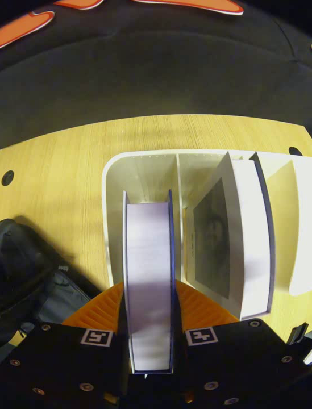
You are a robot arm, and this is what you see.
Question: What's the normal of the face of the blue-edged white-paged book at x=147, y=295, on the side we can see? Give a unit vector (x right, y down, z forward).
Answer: (0.03, -0.36, -0.93)

